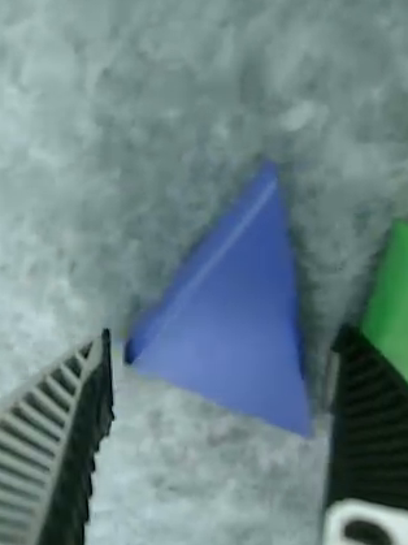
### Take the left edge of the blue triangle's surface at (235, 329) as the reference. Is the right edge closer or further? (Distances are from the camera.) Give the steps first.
Normal (right, down, forward): (0.07, 0.61, -0.79)
Result: Further.

